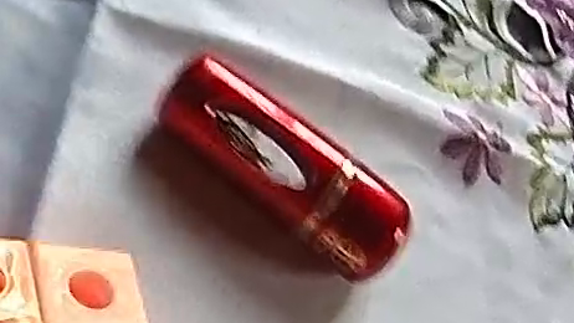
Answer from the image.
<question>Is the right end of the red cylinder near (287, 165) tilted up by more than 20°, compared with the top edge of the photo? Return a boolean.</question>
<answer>false</answer>
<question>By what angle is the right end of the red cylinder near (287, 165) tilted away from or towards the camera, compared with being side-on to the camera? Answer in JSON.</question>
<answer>{"direction": "none", "degrees": 0}</answer>
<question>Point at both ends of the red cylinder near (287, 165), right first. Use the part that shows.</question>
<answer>(396, 254) and (175, 80)</answer>
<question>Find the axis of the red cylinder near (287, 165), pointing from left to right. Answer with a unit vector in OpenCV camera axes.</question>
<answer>[0.80, 0.60, 0.00]</answer>
